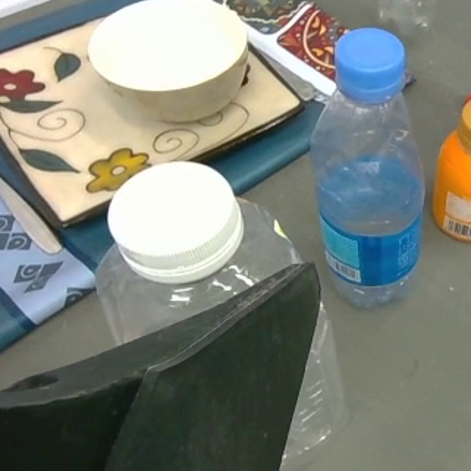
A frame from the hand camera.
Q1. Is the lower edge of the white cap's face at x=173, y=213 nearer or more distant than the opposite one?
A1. nearer

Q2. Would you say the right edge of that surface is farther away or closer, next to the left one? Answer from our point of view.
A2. closer

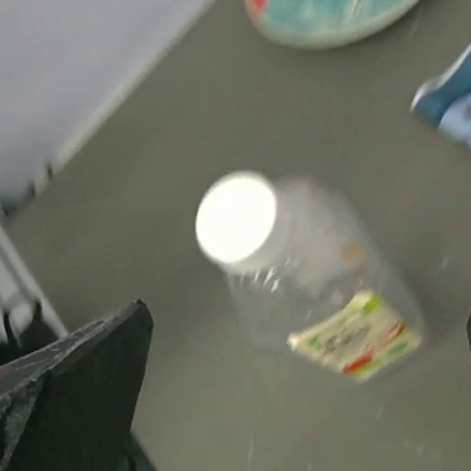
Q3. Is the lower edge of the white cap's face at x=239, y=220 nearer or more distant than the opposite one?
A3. nearer

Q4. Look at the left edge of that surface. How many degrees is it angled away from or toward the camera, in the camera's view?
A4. 30° away

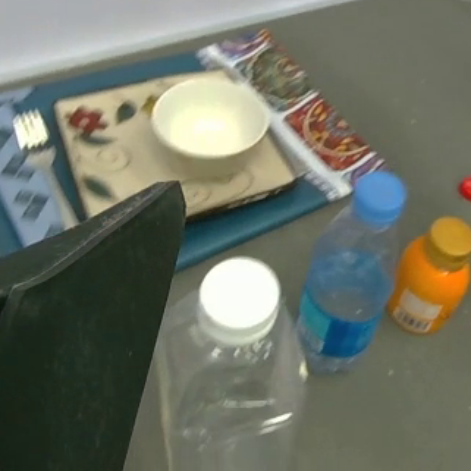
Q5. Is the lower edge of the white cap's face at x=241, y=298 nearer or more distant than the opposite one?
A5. nearer

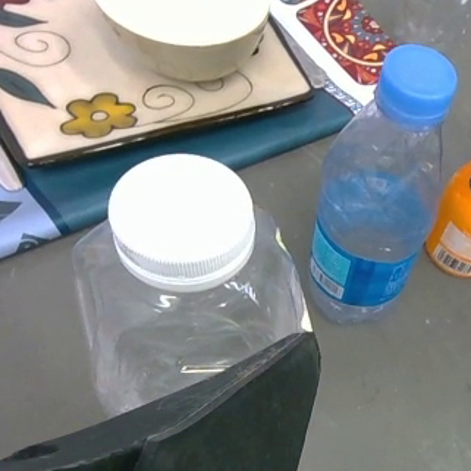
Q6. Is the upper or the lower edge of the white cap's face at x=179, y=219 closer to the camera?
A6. lower

